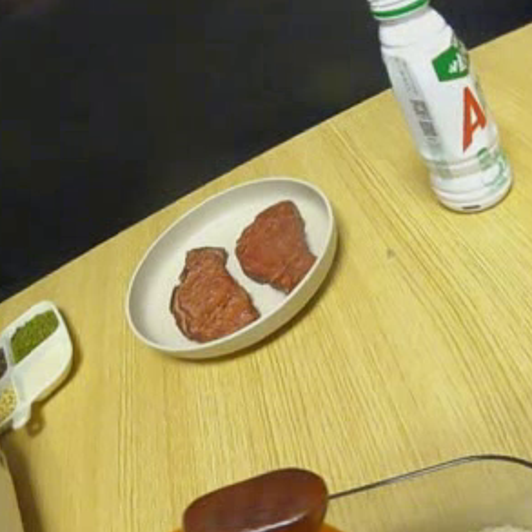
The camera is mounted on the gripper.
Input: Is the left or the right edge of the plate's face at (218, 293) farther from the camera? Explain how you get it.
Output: Normal (right, down, forward): [-0.50, -0.63, -0.60]
Result: The left edge
